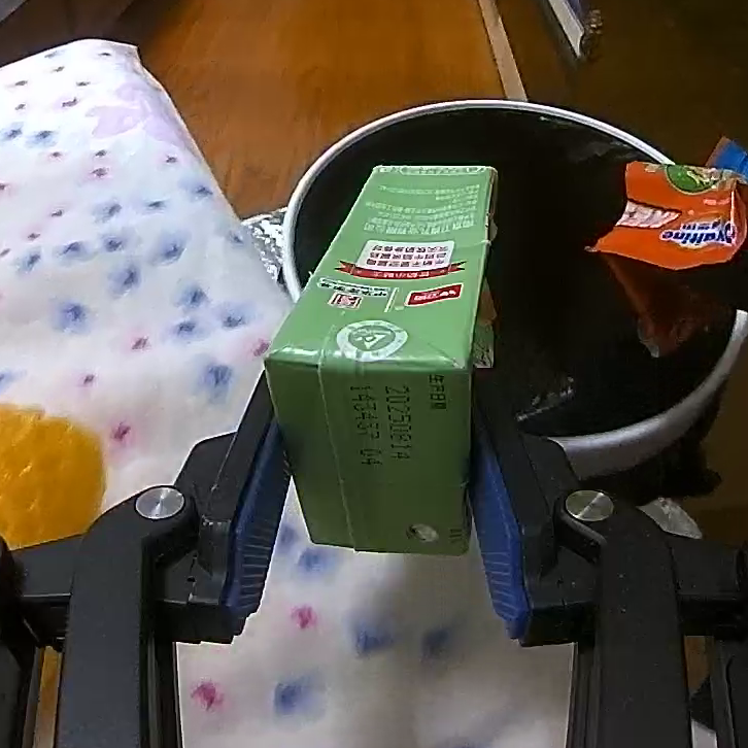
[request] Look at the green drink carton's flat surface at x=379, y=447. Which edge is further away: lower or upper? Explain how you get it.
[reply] Normal (right, down, forward): [-0.19, 0.61, -0.77]
Result: the lower edge
